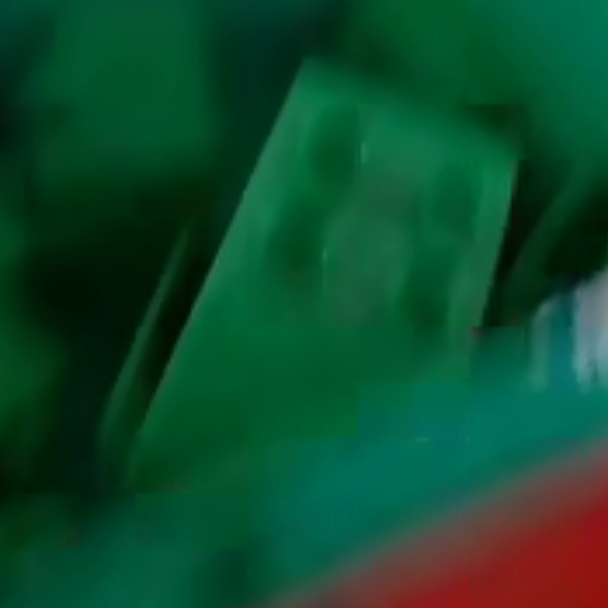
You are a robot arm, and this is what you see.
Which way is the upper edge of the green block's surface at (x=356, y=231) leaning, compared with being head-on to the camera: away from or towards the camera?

Away from the camera

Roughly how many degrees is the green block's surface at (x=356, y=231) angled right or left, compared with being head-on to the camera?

9° right

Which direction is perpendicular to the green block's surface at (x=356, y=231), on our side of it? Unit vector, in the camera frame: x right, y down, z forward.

(0.11, -0.39, -0.91)

